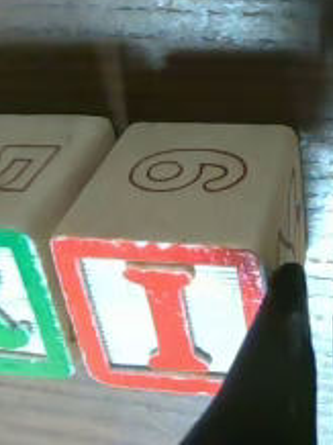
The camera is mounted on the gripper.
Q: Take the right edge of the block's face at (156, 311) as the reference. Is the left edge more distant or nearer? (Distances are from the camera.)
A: More distant.
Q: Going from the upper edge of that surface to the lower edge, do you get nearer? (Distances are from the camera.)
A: No.
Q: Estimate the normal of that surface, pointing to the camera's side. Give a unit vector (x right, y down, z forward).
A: (-0.27, 0.62, -0.74)
